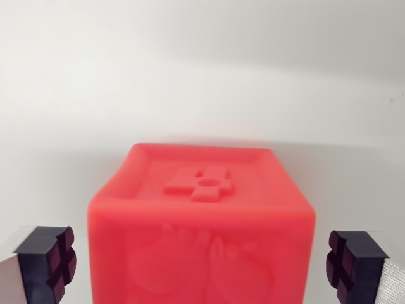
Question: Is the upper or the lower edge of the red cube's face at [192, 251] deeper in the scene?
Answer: The lower edge.

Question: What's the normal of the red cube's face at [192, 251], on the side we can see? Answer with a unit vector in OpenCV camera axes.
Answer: x=0.02, y=0.26, z=-0.96

